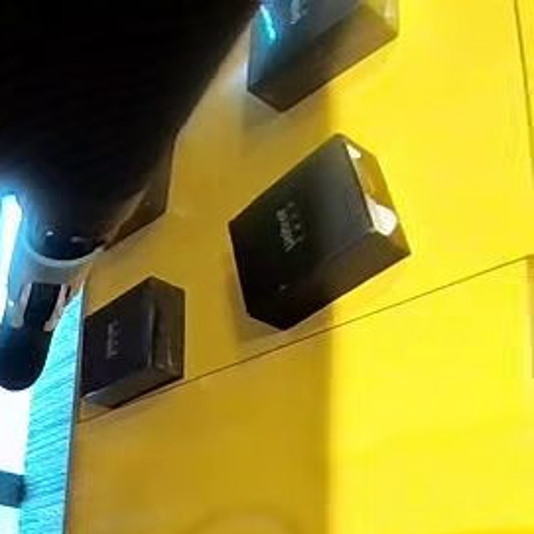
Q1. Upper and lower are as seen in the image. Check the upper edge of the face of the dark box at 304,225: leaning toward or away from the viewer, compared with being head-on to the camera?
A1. away

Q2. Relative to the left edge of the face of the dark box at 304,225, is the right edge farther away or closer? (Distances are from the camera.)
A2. closer

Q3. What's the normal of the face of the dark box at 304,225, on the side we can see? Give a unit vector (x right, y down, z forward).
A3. [-0.58, -0.29, -0.76]

